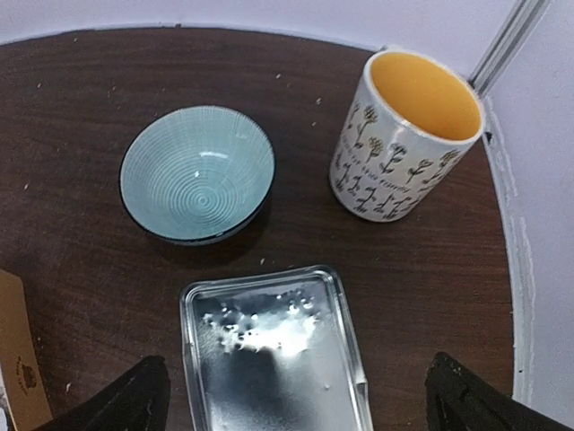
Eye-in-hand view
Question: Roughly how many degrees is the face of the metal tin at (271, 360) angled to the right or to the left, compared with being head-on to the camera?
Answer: 3° right

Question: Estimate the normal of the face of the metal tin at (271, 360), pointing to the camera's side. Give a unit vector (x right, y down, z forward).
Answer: x=0.10, y=-0.42, z=-0.90

